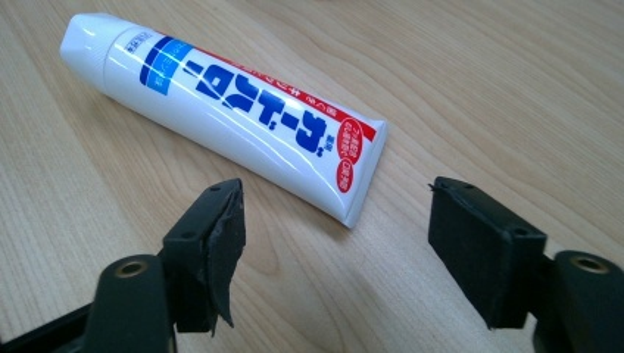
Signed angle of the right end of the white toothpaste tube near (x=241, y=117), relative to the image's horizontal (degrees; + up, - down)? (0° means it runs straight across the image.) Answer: -26
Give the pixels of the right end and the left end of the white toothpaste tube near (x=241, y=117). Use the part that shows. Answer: (x=376, y=181) and (x=65, y=33)
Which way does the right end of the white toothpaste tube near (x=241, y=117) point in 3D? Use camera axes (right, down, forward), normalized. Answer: x=0.90, y=0.43, z=0.01
